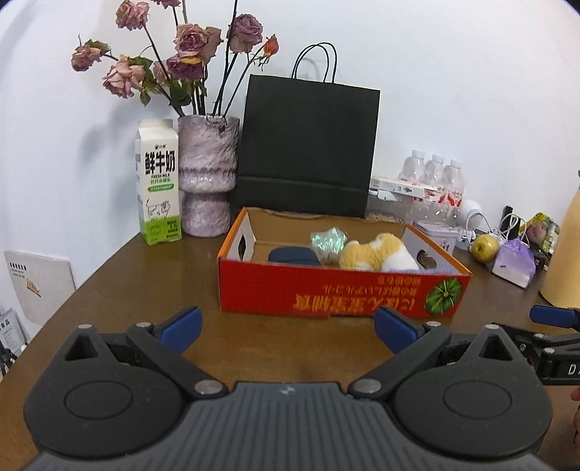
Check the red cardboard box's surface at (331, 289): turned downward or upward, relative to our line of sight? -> Downward
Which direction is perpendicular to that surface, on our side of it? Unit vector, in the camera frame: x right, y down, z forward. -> (0.02, 0.38, -0.92)
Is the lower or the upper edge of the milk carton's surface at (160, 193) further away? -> The lower edge
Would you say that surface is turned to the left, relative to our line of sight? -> No
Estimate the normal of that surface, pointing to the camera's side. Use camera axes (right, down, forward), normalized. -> (0.65, 0.30, -0.69)
